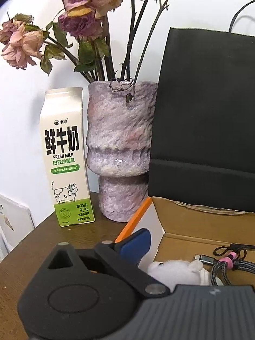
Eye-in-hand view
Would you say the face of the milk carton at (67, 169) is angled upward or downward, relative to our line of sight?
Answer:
down
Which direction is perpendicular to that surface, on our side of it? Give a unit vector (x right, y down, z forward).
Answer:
(0.19, 0.32, -0.93)
